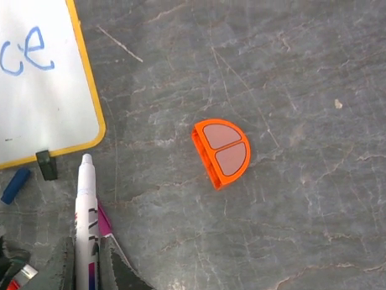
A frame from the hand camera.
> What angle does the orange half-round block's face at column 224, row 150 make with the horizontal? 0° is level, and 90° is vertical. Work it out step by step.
Normal (right, down, forward): [0.11, -0.31, -0.94]
Up: [0.11, -0.30, -0.95]
Result: 1 deg
